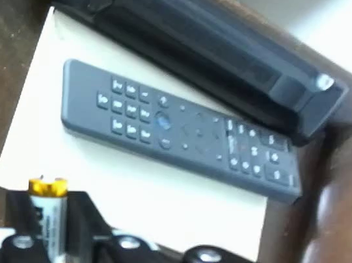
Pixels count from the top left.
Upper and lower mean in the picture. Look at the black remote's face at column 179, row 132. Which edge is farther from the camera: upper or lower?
the upper edge

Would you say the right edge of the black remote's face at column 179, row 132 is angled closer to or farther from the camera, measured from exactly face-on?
farther from the camera

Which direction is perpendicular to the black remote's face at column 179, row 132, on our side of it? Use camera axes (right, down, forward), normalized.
(0.67, -0.36, -0.65)

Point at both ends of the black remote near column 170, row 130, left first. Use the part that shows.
column 54, row 88 and column 309, row 179

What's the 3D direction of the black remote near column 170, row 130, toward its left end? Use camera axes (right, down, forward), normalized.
(-0.74, -0.30, -0.61)

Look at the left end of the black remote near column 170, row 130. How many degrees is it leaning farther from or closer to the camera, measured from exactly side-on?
closer to the camera by 39 degrees

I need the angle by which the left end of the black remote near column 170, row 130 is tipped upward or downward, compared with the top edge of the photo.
upward by 20 degrees

